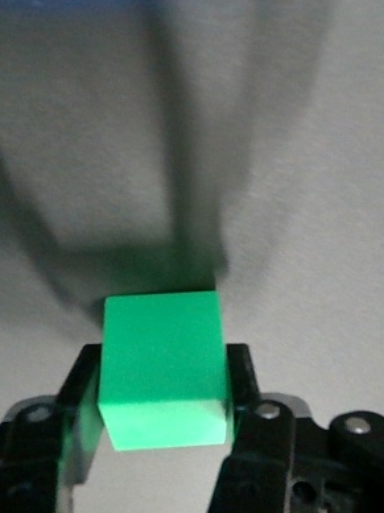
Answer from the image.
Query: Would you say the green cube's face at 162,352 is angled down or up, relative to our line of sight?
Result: up
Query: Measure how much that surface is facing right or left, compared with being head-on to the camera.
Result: left by 4°
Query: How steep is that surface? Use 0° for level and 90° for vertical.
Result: 90°
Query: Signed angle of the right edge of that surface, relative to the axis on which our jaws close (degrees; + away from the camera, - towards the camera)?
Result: 1
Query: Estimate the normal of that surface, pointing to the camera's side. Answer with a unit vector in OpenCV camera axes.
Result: (-0.01, -0.61, -0.79)
